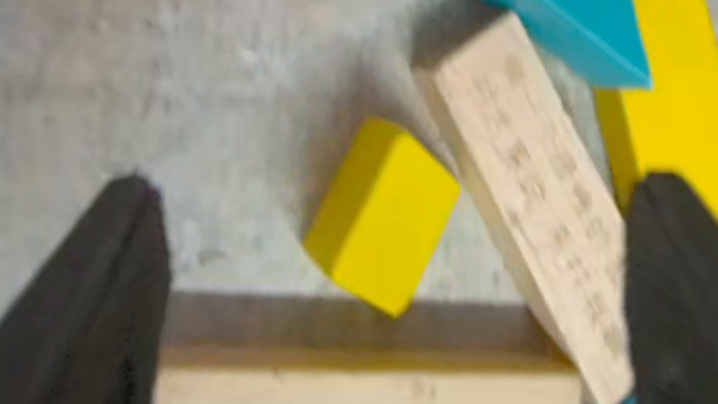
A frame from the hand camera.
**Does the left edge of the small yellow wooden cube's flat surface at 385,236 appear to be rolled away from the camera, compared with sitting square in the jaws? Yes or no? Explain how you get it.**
Normal (right, down, forward): x=0.72, y=0.46, z=-0.51
Line between the fingertips: x=1.00, y=0.00, z=-0.03
Result: No.

